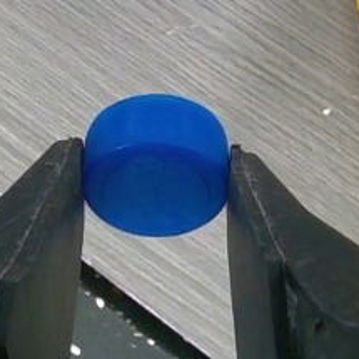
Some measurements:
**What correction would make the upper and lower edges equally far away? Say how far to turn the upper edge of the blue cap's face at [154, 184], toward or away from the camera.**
Turn it away from the camera by 39 degrees.

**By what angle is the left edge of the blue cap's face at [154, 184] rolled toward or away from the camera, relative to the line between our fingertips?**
Toward the camera by 1 degree.

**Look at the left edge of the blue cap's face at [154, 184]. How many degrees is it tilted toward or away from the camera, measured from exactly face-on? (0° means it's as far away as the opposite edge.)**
0 degrees.

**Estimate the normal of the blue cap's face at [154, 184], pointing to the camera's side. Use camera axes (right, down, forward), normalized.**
x=0.02, y=0.62, z=-0.79

